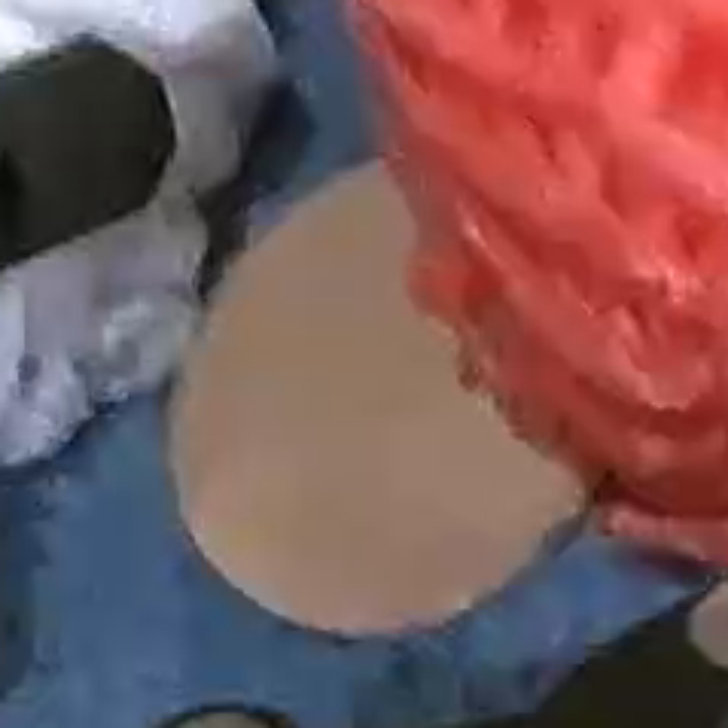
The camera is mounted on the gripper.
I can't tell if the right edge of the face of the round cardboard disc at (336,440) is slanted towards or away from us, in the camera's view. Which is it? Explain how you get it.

Normal (right, down, forward): x=-0.61, y=-0.38, z=-0.70
Result: Towards.

